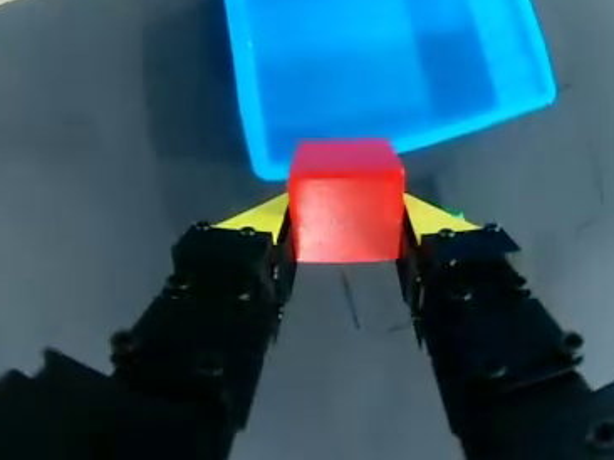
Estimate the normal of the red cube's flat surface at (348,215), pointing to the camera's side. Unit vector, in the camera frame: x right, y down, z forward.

x=-0.08, y=0.47, z=-0.88

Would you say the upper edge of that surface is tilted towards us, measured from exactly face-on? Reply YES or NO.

YES

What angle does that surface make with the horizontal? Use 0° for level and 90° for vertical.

19°

